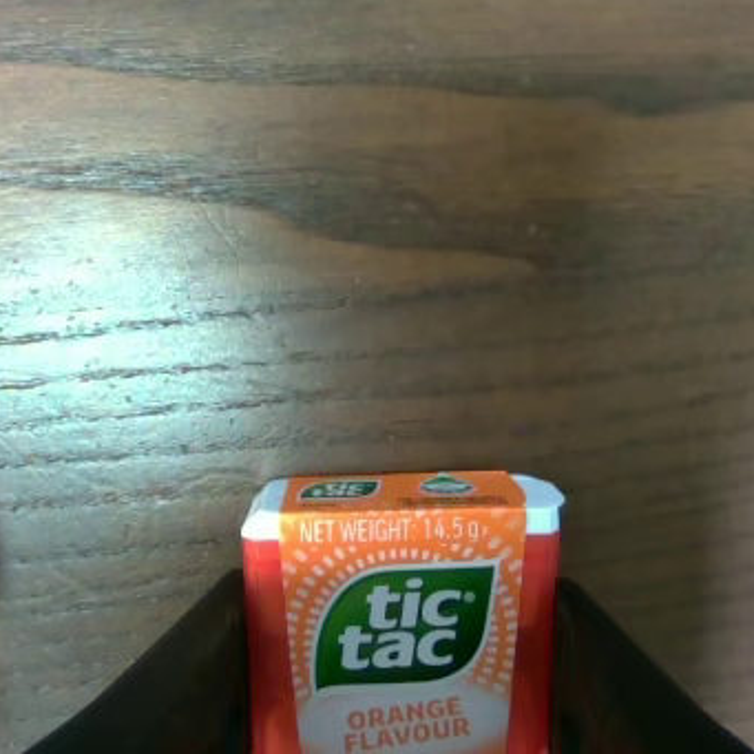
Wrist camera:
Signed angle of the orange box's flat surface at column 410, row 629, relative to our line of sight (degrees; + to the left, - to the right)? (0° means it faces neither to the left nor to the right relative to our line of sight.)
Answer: -7
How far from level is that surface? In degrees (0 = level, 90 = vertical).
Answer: 3°.
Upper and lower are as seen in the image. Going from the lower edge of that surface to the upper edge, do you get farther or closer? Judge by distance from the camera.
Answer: Closer.
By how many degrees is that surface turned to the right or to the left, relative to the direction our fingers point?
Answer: To the right by 9°.
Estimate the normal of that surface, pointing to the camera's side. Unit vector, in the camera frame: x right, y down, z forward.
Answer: [0.06, 0.09, -0.99]
